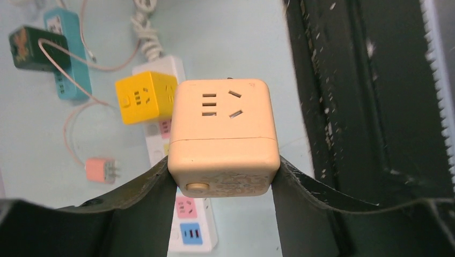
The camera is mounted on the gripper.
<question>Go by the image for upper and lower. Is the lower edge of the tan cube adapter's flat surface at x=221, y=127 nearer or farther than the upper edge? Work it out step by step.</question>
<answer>Normal (right, down, forward): [0.00, -0.49, -0.87]
Result: Nearer</answer>
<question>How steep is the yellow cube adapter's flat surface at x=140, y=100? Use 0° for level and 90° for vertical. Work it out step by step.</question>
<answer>Normal (right, down, forward): [-0.33, 0.09, -0.94]
Up: [-0.34, 0.08, -0.94]
Result: 1°</answer>
